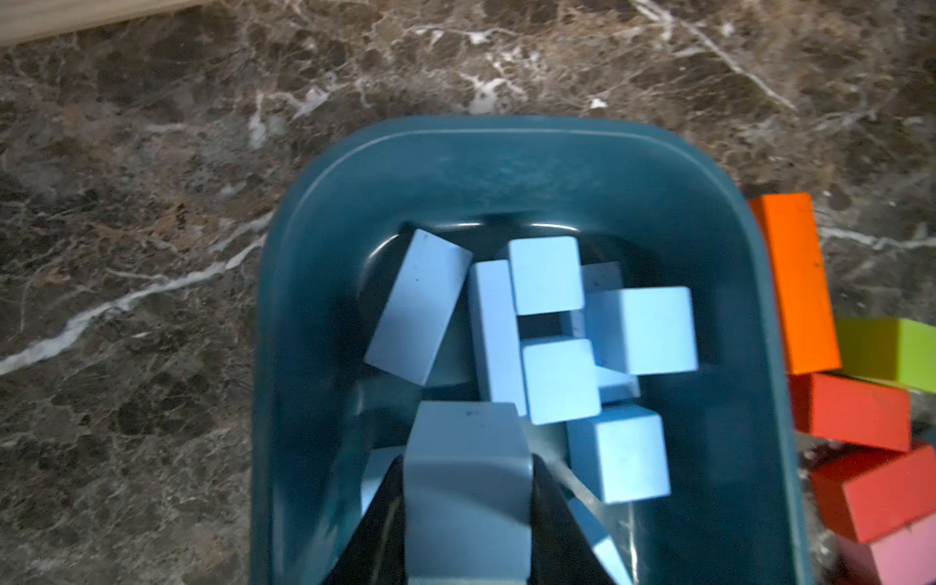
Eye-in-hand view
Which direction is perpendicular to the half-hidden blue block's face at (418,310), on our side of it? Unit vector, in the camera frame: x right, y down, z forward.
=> x=0.13, y=-0.08, z=-0.99
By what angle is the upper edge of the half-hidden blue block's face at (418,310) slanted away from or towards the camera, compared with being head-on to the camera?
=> 1 deg away from the camera.
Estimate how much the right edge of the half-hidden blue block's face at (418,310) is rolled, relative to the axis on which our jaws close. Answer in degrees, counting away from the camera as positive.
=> 6
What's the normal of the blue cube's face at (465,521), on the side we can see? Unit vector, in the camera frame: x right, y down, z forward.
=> x=0.03, y=0.09, z=-1.00
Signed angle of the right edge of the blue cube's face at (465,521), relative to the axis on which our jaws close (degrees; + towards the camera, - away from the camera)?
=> 0
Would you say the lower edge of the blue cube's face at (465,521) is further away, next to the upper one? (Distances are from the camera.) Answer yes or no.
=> Yes.
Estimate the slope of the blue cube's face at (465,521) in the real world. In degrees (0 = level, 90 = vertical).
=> 12 deg.
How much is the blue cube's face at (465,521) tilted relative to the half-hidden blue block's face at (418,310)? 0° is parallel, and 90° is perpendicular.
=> 11 deg.
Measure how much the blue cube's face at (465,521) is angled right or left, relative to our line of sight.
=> 1 deg right.
